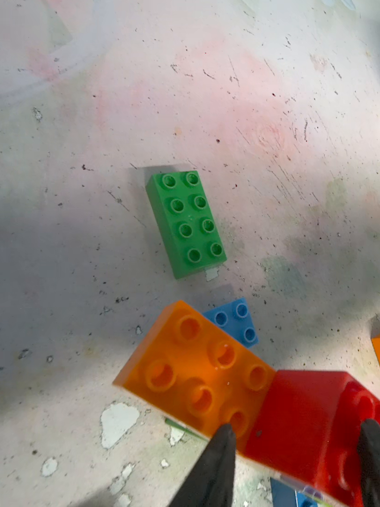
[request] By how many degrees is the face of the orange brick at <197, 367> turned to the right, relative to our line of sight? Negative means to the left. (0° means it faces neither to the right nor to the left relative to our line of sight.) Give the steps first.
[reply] Normal (right, down, forward): (0.19, -0.16, -0.97)
Result: 13
